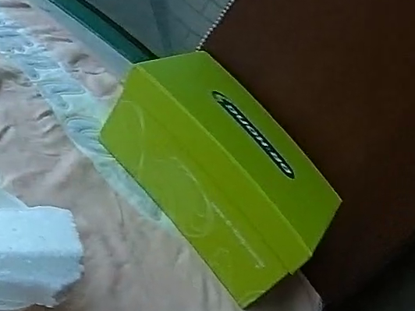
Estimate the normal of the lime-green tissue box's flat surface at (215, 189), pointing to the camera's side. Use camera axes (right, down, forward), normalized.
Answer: [-0.43, 0.23, -0.88]
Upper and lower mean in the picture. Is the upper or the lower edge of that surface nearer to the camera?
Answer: upper
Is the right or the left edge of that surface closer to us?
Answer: right
